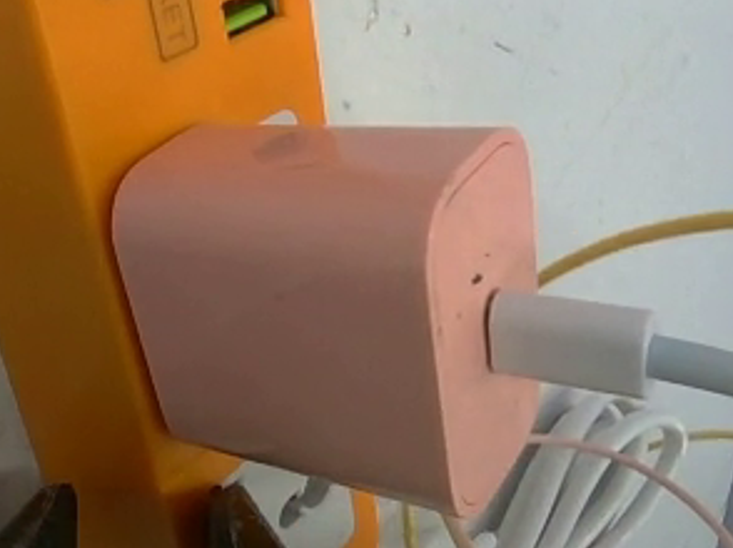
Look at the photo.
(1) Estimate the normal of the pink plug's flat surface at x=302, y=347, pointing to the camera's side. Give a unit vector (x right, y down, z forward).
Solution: x=-0.43, y=0.48, z=-0.76
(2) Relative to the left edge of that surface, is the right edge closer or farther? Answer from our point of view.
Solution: Closer
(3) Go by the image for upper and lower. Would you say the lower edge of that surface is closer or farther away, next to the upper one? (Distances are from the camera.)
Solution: Farther away
